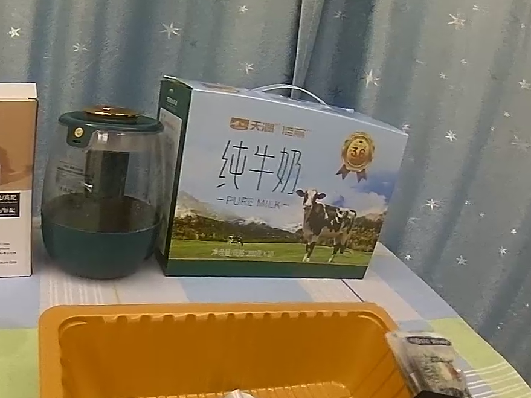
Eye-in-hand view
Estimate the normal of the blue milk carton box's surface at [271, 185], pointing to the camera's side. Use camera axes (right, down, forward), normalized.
x=0.41, y=0.33, z=-0.85
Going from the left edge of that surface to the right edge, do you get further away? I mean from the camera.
Yes
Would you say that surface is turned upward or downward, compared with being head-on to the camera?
Down
